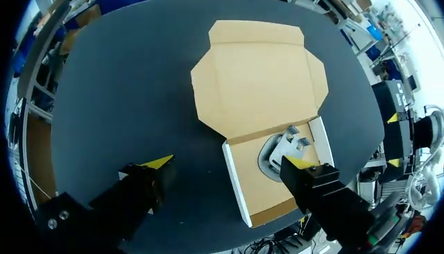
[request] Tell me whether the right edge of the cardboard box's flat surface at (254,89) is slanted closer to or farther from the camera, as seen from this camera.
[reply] farther
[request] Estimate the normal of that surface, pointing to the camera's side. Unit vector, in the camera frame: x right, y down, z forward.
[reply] x=0.23, y=0.11, z=-0.97
